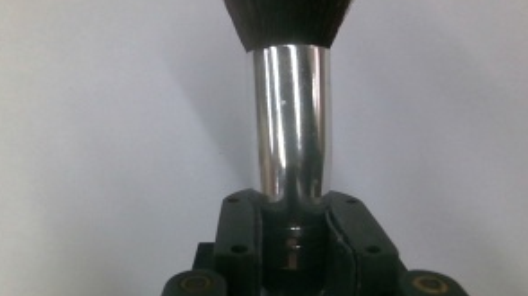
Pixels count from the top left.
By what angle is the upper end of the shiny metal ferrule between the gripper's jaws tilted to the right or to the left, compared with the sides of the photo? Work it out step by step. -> Ends: upper column 291, row 44; lower column 293, row 207
Result: 1° left
